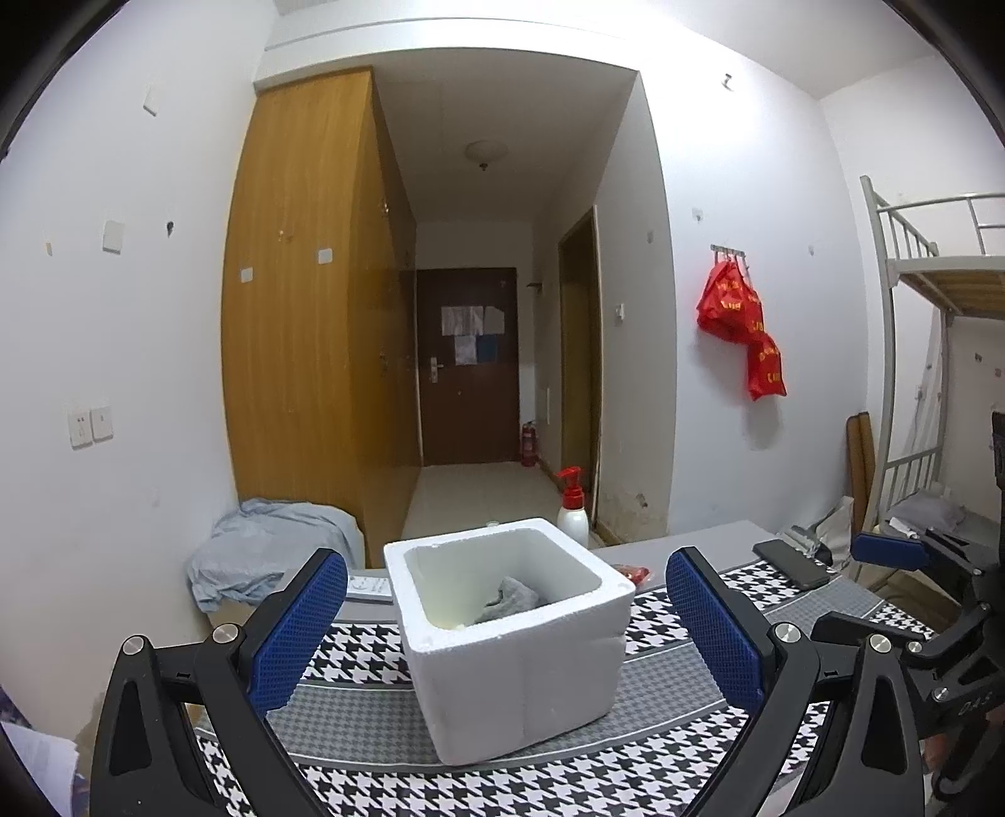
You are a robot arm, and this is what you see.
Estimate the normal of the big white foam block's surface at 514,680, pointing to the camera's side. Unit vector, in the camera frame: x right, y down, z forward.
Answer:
(0.40, 0.09, -0.91)
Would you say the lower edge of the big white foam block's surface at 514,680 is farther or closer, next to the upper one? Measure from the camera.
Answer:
Farther
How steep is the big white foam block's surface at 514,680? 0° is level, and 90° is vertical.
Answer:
89 deg
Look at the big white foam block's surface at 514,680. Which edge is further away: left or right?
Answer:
Right
